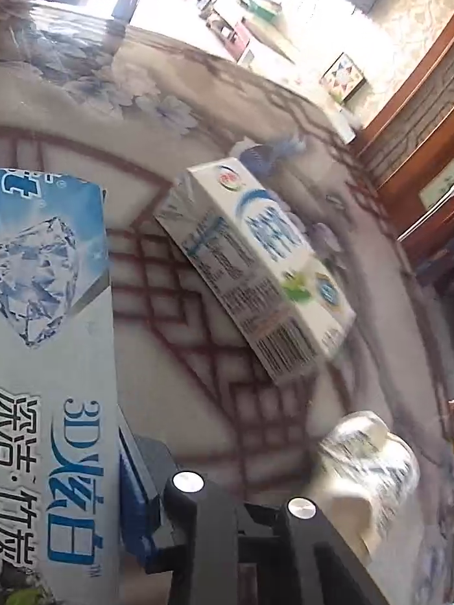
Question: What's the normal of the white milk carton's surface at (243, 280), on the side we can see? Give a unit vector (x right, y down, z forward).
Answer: x=-0.53, y=0.37, z=-0.76

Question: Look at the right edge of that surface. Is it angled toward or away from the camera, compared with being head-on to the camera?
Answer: toward

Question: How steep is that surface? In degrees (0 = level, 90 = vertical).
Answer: 89°

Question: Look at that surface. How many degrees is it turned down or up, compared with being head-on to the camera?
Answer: down by 23°

